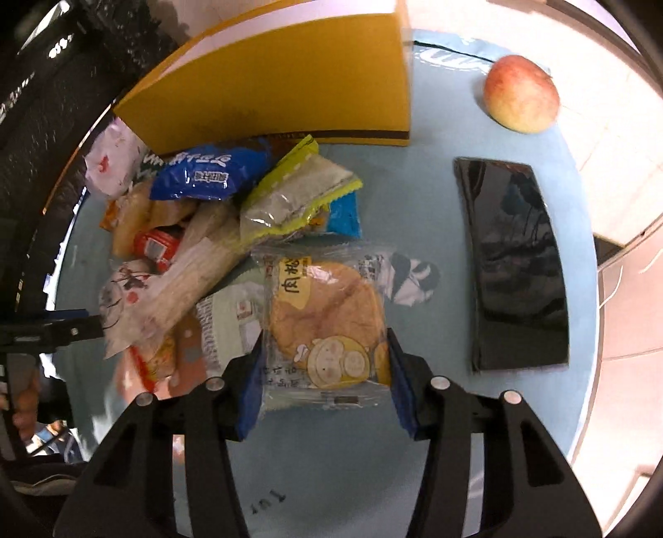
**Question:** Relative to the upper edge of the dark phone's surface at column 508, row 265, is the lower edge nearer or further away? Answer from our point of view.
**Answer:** Nearer.

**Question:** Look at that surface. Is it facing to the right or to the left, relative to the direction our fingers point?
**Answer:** To the left.

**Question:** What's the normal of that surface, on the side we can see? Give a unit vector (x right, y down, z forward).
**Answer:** x=-0.28, y=-0.36, z=-0.89

